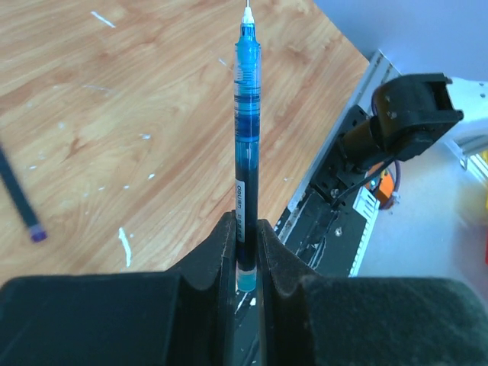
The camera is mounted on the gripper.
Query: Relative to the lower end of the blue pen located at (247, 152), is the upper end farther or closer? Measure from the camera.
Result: Closer
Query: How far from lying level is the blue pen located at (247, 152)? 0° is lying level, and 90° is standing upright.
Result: 38 degrees
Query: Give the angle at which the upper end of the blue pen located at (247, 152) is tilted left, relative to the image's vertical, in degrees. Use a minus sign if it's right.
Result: -1
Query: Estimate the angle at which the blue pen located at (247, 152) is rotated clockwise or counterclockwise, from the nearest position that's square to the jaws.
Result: 0 degrees
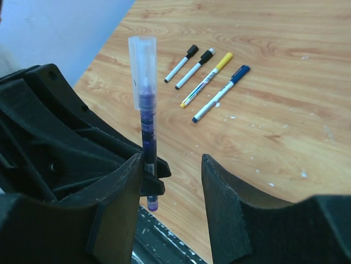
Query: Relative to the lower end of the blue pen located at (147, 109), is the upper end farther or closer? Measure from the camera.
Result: Closer
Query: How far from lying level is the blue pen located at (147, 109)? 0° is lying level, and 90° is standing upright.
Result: 52 degrees
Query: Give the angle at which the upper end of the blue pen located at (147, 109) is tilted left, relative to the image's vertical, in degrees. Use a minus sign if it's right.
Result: 5
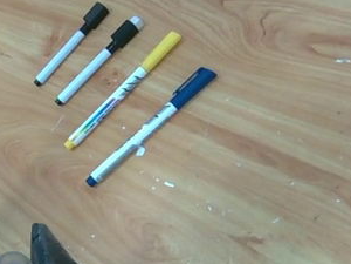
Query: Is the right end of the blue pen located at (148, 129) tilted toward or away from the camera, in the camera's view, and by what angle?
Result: Away by 1 degree
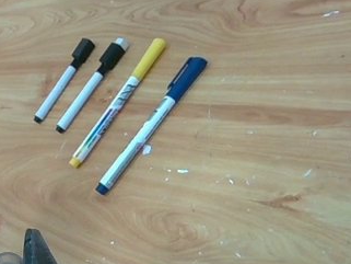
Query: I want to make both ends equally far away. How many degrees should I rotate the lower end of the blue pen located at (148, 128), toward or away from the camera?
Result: Turn it away from the camera by 12 degrees
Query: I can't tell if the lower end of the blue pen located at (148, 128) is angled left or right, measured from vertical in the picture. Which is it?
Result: Left
